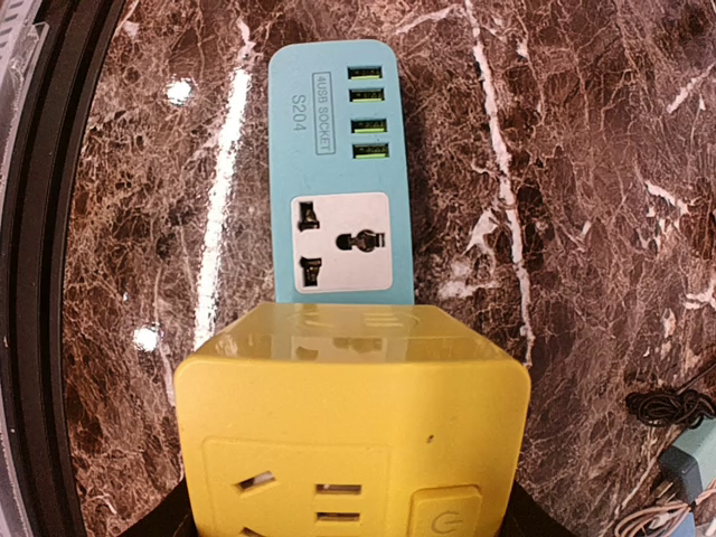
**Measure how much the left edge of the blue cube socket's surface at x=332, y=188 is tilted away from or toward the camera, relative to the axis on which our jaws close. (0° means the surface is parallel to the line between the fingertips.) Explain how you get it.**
Normal (right, down, forward): x=0.02, y=0.05, z=-1.00
Line between the fingertips: x=1.00, y=-0.01, z=0.02
Result: 0 degrees

